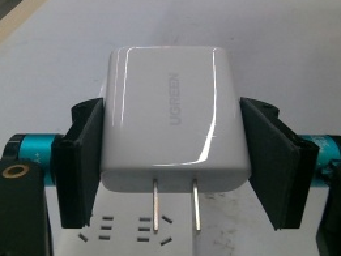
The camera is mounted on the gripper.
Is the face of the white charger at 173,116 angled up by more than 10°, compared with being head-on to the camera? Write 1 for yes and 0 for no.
1
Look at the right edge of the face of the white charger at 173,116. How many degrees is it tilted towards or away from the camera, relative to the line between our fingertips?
towards the camera by 2°
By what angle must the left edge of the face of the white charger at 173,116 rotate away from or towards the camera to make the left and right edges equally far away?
turn it away from the camera by 3°
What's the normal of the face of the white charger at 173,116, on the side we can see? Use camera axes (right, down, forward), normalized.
x=0.03, y=-0.46, z=-0.88
